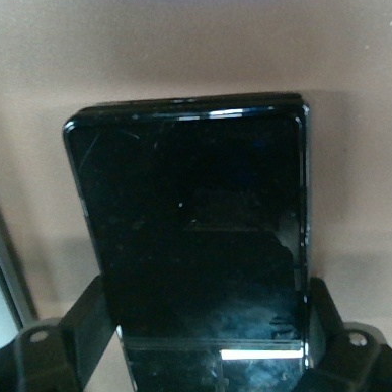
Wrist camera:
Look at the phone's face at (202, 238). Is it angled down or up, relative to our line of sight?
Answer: down
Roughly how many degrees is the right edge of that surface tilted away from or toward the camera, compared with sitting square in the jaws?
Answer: 5° toward the camera
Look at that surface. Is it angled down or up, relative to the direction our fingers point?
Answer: down
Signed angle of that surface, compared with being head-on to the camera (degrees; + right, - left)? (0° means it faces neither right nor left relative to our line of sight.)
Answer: -10
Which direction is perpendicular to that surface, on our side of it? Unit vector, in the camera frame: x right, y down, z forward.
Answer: x=-0.17, y=0.47, z=-0.87
